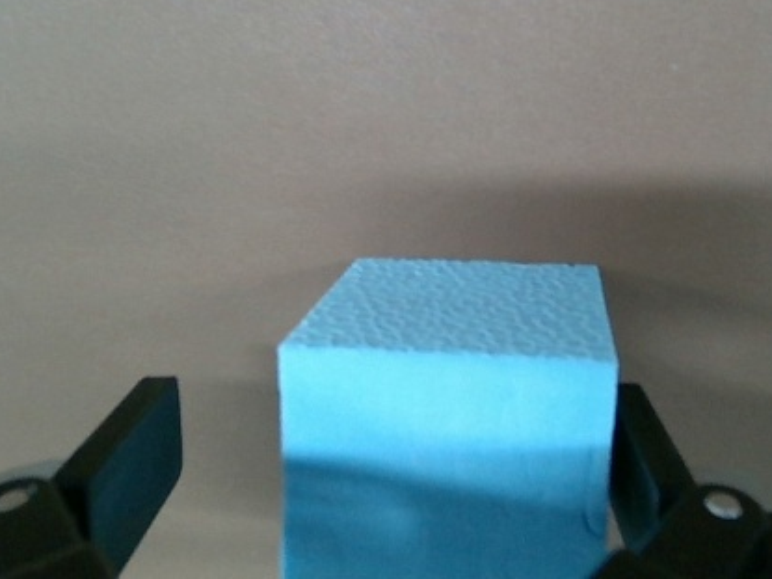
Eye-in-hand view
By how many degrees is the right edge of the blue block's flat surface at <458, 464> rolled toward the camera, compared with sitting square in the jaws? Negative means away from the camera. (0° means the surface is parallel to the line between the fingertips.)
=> 7
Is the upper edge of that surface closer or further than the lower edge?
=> Closer
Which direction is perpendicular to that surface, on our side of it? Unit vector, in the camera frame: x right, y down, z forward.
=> [-0.19, 0.30, -0.94]
